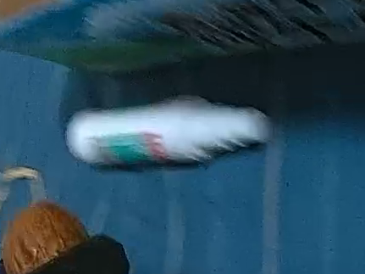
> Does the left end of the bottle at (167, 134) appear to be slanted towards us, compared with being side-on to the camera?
nope
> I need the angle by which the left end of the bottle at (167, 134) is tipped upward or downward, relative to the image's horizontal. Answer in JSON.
{"direction": "down", "degrees": 6}
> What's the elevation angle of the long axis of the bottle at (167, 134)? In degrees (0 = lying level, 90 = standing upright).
6°
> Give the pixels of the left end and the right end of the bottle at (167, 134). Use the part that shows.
(66, 145) and (269, 126)
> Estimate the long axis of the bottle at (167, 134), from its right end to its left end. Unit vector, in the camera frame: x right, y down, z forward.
[-0.81, 0.06, 0.59]
